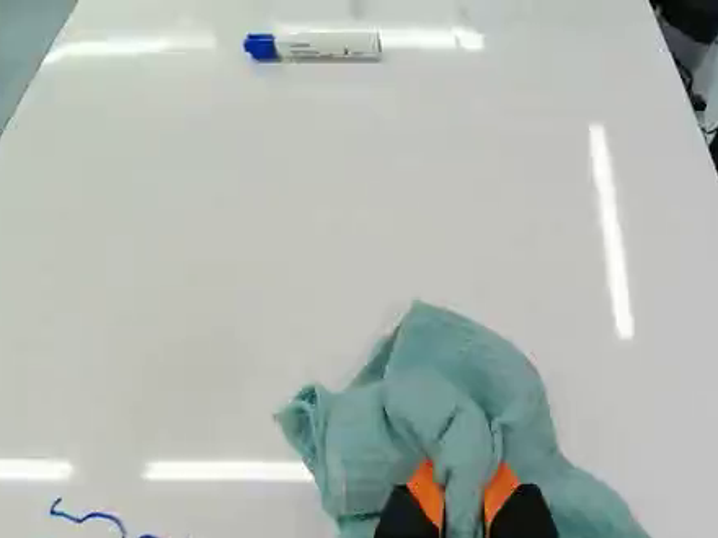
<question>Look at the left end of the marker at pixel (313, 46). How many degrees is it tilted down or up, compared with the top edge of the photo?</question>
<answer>down by 2 degrees</answer>
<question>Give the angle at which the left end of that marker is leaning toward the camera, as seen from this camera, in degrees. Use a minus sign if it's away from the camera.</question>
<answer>-8</answer>
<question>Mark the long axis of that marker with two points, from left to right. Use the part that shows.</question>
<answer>(244, 49) and (380, 44)</answer>
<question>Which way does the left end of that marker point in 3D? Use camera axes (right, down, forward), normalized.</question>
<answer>(-0.99, 0.11, 0.12)</answer>
